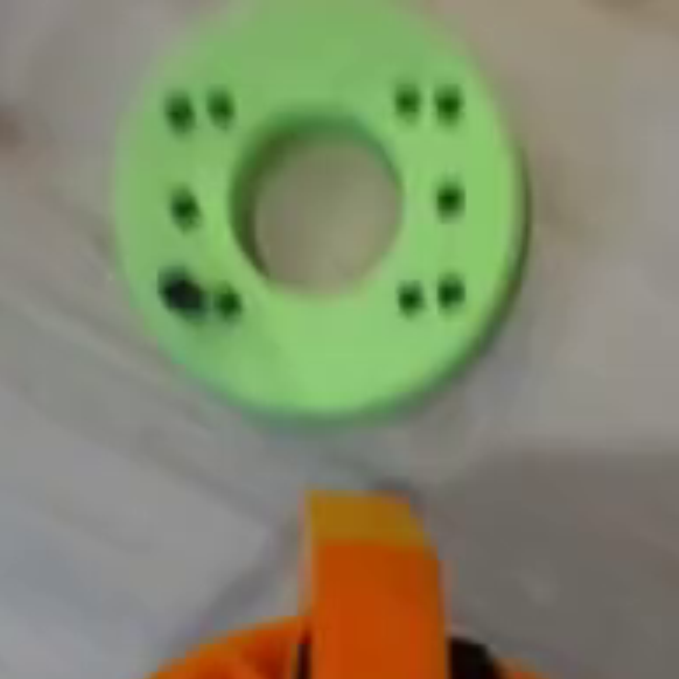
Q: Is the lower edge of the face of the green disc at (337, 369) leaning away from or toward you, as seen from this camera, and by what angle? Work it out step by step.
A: Normal (right, down, forward): (-0.08, -0.08, -0.99)
Result: Toward by 3°.
